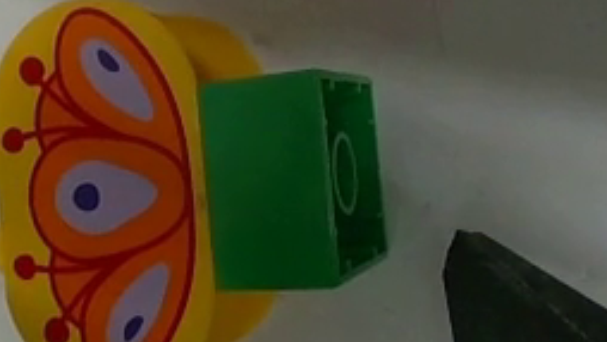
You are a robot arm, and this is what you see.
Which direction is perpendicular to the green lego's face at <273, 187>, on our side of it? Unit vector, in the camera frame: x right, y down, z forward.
x=-0.29, y=0.05, z=-0.95

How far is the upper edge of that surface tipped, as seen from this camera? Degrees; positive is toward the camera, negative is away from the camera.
4

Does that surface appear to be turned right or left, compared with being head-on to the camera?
left

